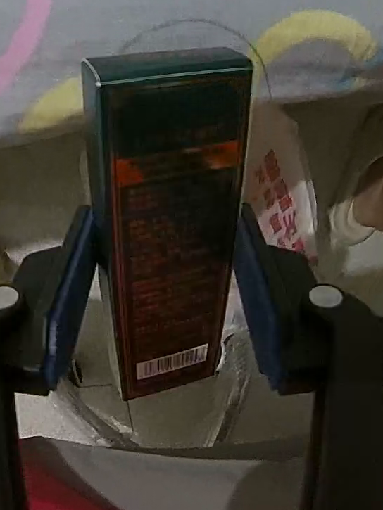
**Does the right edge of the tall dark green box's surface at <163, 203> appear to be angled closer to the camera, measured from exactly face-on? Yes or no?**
no

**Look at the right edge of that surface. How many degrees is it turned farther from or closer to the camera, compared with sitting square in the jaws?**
17° farther

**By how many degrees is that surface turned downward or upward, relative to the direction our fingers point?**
5° down

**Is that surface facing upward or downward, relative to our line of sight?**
down

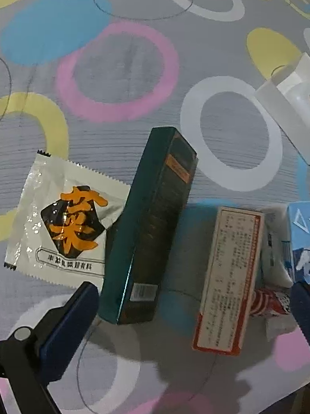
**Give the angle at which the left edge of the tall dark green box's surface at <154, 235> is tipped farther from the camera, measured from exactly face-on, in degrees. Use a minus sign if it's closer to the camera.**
-48

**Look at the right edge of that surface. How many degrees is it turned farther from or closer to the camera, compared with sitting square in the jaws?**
56° farther

